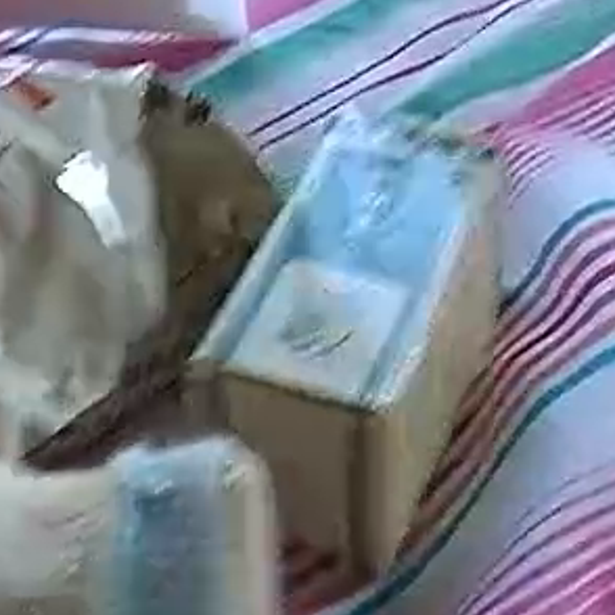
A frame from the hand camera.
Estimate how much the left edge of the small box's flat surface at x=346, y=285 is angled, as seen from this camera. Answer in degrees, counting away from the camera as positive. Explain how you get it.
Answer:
Normal (right, down, forward): [-0.07, -0.77, -0.63]
Result: 5
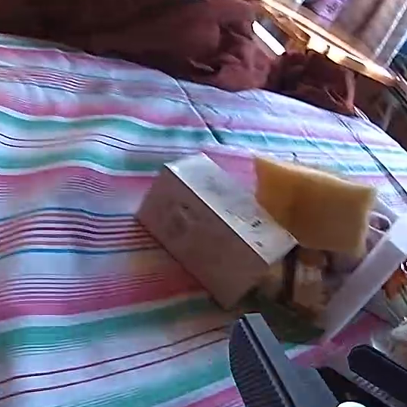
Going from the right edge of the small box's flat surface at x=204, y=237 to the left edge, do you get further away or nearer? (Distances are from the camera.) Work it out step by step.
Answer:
Normal (right, down, forward): [-0.49, 0.22, -0.84]
Result: further away
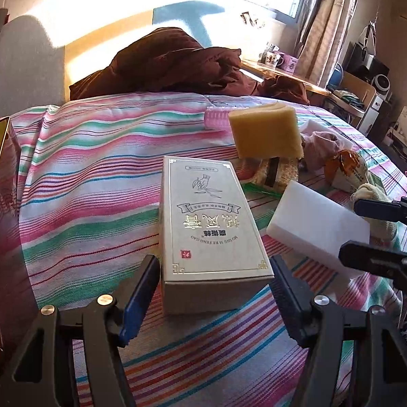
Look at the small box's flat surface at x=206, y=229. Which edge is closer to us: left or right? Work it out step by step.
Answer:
Normal (right, down, forward): [0.16, -0.69, -0.71]
Result: the left edge
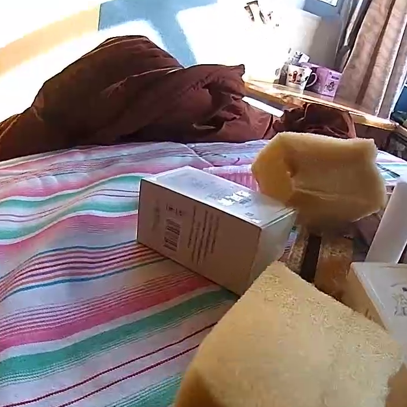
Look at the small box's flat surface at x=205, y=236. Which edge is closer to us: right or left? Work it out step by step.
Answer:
Normal (right, down, forward): [-0.59, 0.20, -0.78]
Result: the right edge
